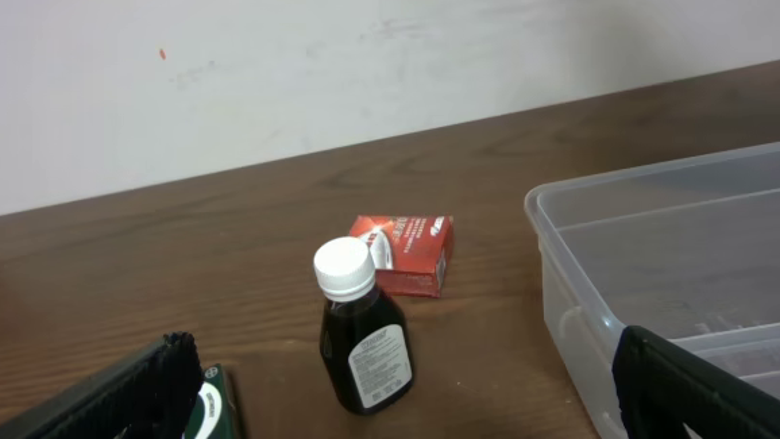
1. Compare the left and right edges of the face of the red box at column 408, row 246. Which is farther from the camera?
The left edge
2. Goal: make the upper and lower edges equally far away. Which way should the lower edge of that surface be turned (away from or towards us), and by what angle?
Turn it 43° away from us
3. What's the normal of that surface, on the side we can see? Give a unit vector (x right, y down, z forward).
x=-0.18, y=-0.72, z=-0.67
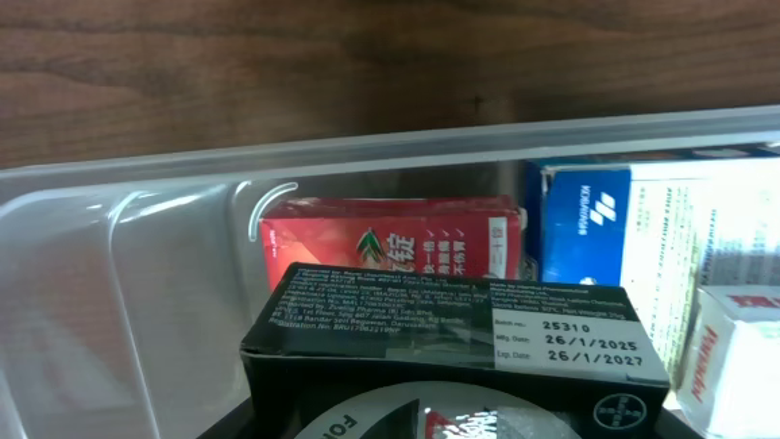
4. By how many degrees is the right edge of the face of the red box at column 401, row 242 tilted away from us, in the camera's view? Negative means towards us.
-2
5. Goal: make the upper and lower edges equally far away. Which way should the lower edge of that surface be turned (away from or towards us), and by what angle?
Turn it 12° towards us
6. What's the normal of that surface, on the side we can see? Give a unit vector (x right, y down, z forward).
x=-0.06, y=0.16, z=-0.98
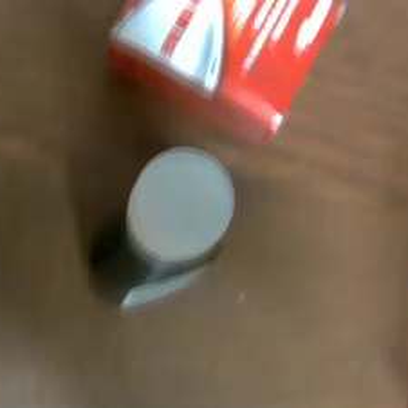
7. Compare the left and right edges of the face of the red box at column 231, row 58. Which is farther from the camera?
The right edge
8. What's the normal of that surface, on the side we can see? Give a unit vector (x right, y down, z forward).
x=0.20, y=-0.14, z=-0.97
